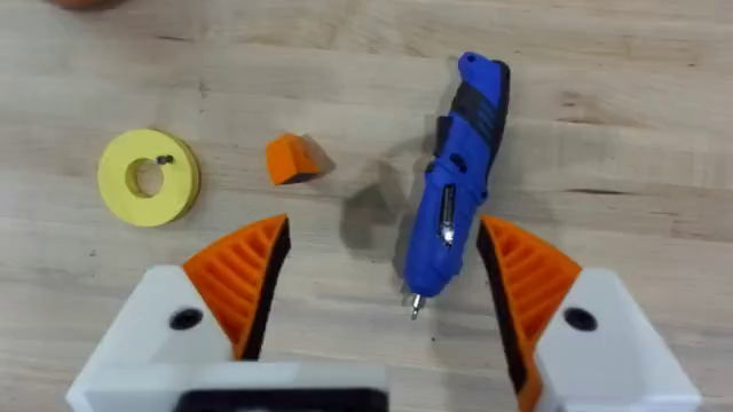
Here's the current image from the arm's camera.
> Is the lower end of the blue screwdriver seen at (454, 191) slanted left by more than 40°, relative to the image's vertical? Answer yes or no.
no
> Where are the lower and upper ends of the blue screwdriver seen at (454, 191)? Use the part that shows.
(414, 319) and (495, 57)
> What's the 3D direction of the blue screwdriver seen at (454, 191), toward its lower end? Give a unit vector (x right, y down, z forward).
x=-0.28, y=0.96, z=0.07
